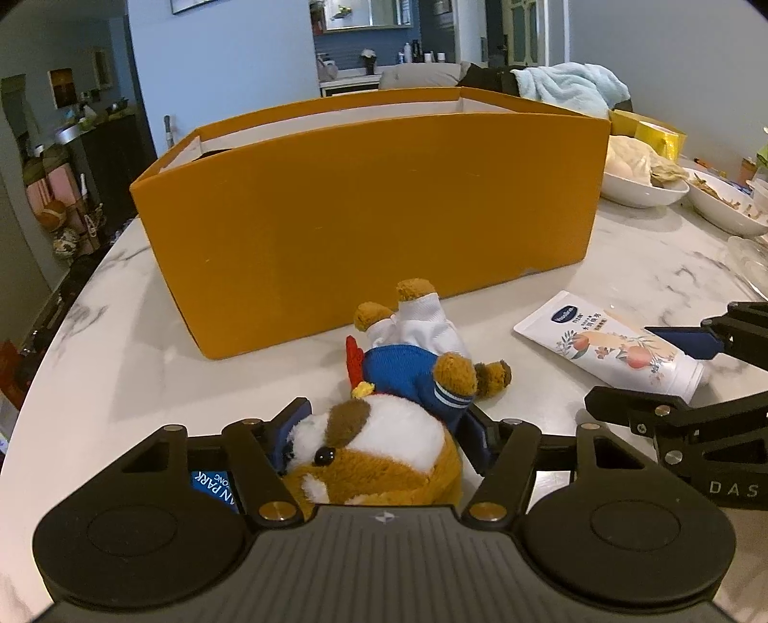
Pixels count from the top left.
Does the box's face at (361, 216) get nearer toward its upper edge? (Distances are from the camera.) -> yes
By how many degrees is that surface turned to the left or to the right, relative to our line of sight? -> right by 17°
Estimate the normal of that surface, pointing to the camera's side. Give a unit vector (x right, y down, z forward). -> [0.32, 0.60, -0.73]
